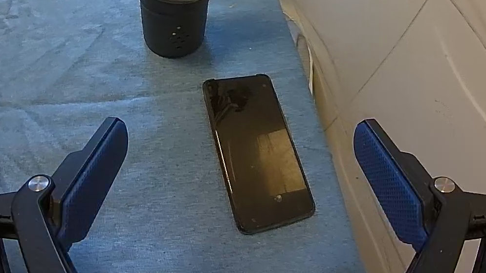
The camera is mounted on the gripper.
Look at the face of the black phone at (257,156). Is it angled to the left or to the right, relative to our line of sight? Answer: To the right.
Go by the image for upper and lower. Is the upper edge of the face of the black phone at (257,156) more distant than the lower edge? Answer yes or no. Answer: Yes.
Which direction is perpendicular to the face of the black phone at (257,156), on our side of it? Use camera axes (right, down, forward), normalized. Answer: x=0.17, y=-0.37, z=-0.91
